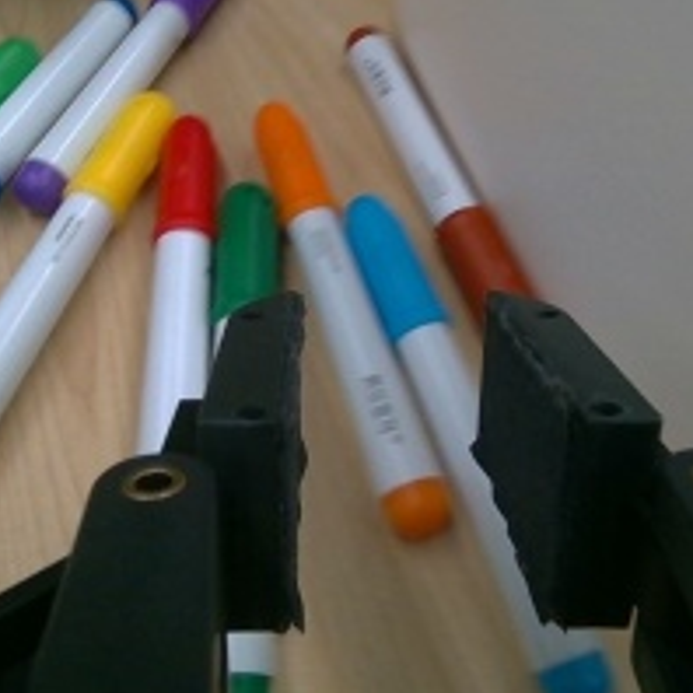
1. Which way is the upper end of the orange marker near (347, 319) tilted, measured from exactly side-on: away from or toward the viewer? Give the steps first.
Ends: upper (268, 104); lower (427, 539)
Axis, lower to upper (right, down, forward): (-0.30, -0.84, 0.45)
Result: Away.
